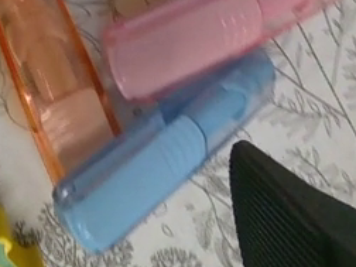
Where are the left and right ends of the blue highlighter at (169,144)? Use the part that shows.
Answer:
(66,228) and (271,60)
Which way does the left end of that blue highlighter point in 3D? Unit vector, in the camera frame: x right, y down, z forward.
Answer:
x=-0.72, y=0.59, z=-0.37
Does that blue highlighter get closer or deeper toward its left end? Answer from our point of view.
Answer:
closer
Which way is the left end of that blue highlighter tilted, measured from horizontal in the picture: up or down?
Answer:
down
